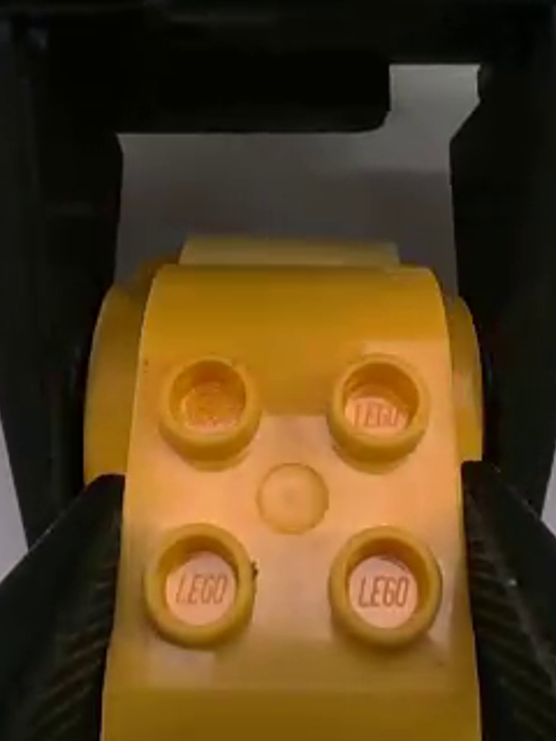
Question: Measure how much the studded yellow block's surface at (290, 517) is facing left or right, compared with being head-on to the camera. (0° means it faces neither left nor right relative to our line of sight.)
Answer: 2 degrees left

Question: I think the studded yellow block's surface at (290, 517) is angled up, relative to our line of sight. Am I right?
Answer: Yes

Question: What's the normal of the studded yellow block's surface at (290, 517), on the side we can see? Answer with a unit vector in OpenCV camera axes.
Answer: (-0.04, -0.37, -0.93)

